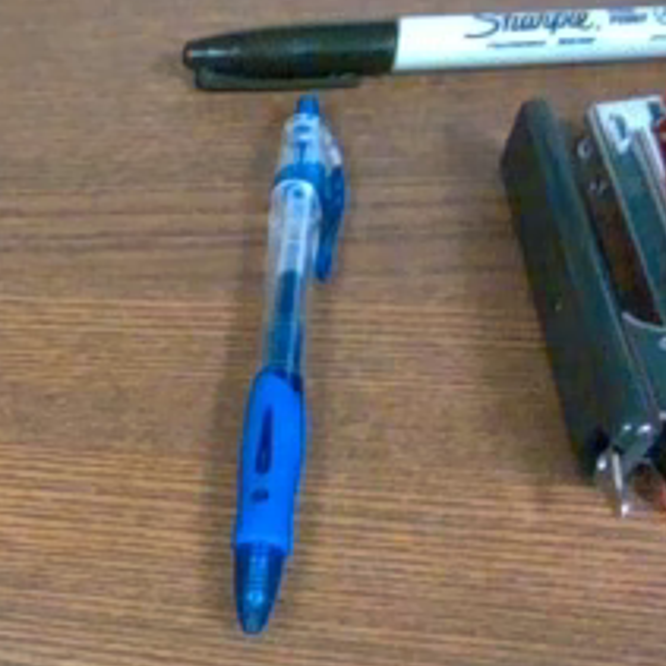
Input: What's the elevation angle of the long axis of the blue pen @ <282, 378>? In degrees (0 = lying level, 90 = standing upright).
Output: 2°.
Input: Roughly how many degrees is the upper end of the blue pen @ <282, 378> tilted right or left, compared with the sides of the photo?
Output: Right by 7°.
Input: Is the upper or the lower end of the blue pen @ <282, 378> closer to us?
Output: The lower end.
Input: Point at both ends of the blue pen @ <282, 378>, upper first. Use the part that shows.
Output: <318, 99> and <248, 632>
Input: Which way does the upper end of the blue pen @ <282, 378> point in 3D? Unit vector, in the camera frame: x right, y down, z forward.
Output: [0.04, -0.73, 0.68]
